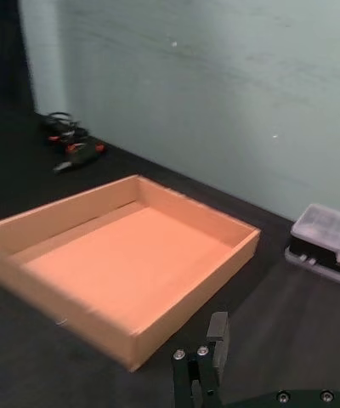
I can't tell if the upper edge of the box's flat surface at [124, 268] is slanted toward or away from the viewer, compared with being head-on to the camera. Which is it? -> Away from the viewer.
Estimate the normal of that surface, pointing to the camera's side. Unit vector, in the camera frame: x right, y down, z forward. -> (0.08, -0.87, -0.49)
